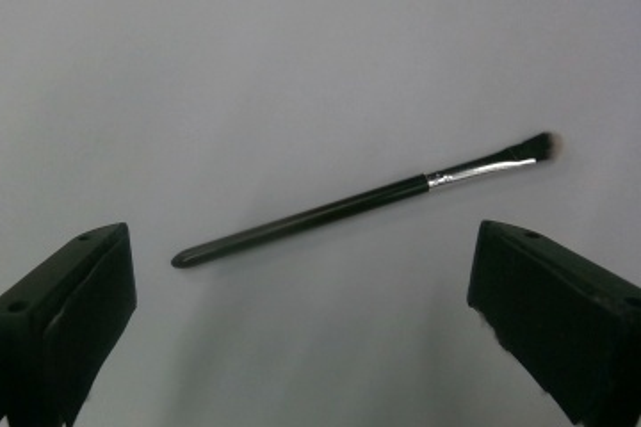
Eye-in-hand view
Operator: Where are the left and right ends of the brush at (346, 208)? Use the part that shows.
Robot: (171, 262) and (559, 142)
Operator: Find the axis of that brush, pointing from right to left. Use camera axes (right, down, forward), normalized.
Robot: x=-0.95, y=0.30, z=-0.08
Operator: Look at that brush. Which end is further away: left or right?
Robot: right
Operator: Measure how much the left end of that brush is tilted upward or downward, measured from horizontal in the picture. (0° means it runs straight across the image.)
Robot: 17° down
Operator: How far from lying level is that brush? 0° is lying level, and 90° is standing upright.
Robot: 0°
